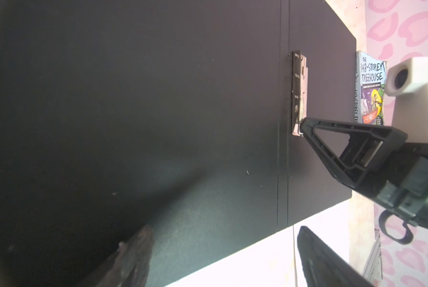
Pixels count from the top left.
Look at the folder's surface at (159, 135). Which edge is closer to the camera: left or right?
Left.
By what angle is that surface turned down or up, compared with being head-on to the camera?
Up by 3°.
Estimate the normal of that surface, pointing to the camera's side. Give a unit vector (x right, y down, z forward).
x=0.57, y=-0.01, z=-0.82
